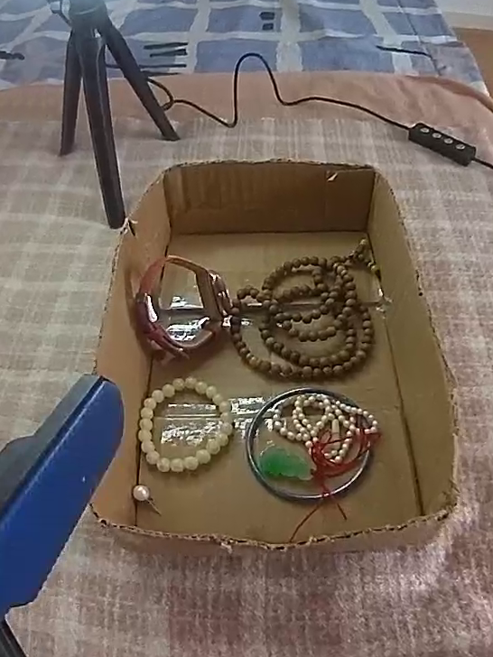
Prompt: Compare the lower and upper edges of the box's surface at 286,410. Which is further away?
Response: upper

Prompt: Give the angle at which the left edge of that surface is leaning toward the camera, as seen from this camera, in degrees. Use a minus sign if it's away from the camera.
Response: -1

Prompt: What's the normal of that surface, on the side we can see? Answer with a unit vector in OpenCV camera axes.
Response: [-0.06, -0.61, -0.79]

